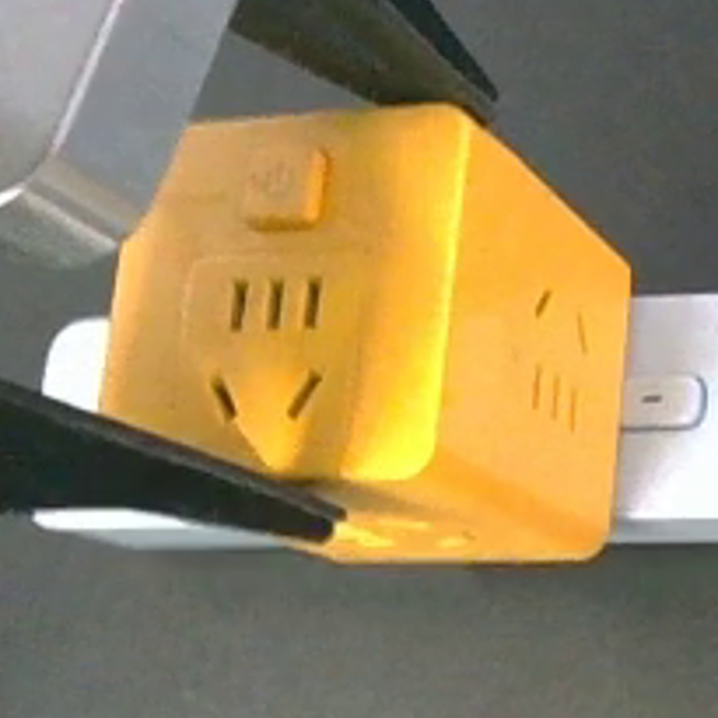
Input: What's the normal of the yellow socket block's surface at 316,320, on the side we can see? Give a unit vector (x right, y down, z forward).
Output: (-0.48, -0.35, -0.81)
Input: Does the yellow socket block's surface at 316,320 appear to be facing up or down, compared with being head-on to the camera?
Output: up
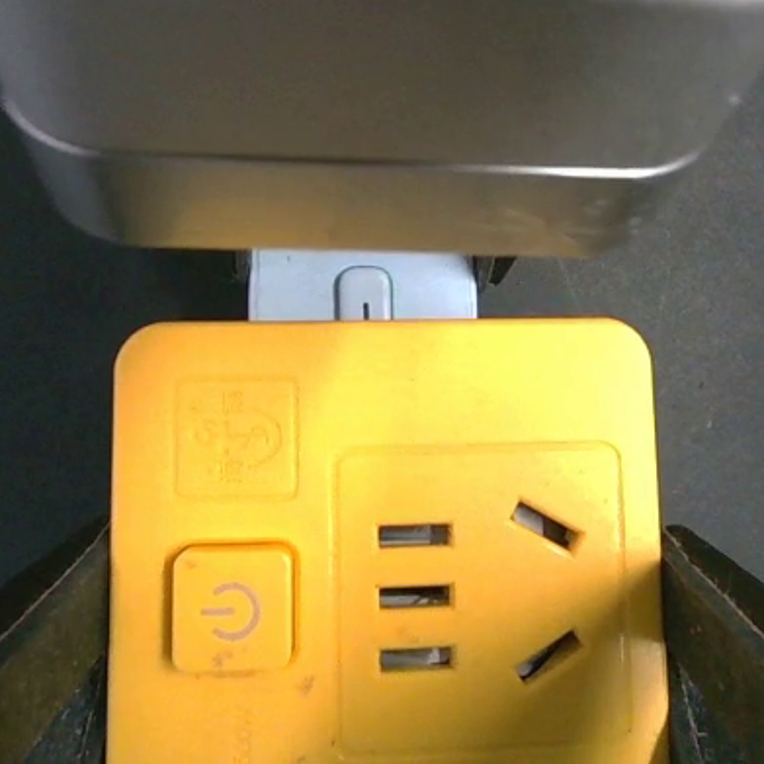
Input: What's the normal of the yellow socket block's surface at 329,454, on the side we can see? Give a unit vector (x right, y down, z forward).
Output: (0.05, 0.00, -1.00)
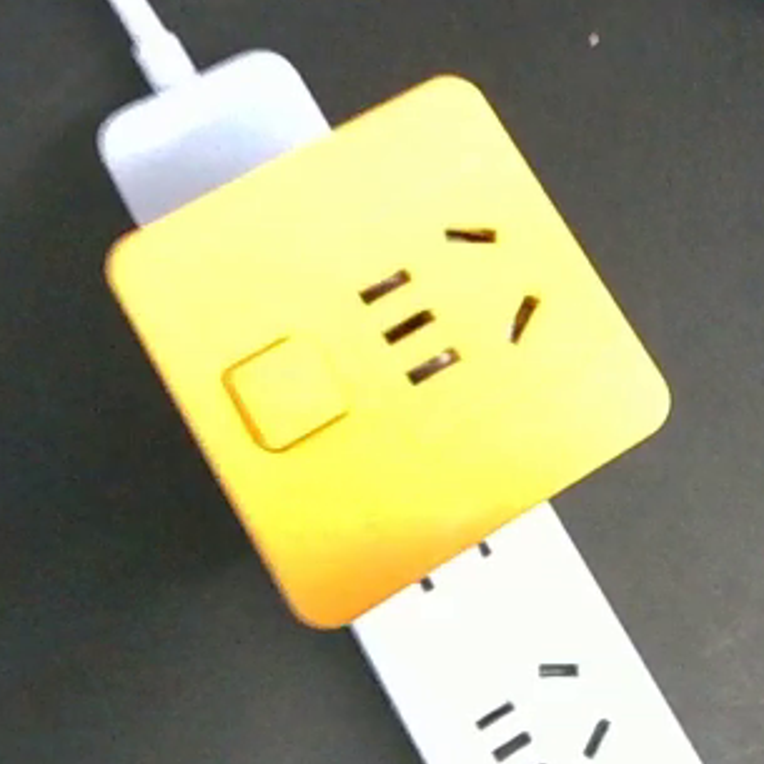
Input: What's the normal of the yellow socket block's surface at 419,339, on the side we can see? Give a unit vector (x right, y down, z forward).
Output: (0.10, -0.17, -0.98)
